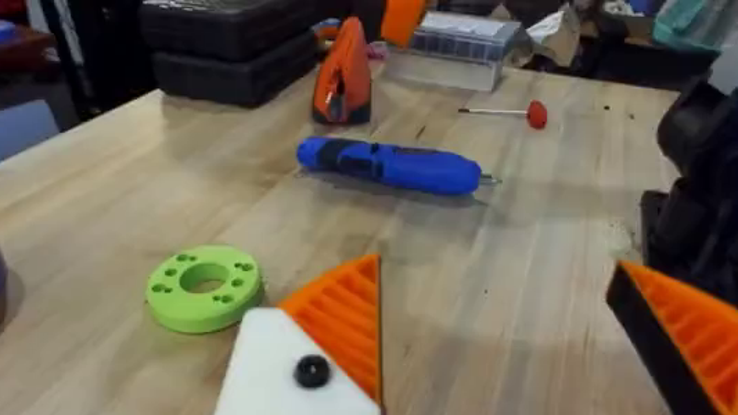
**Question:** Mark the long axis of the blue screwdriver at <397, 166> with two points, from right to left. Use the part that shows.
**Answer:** <497, 182> and <297, 151>

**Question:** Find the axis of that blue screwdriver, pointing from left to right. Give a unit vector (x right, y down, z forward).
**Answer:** (0.94, 0.17, -0.28)

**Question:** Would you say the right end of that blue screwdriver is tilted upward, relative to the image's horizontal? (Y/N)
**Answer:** N

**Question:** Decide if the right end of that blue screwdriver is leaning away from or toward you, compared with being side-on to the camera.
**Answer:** Toward.

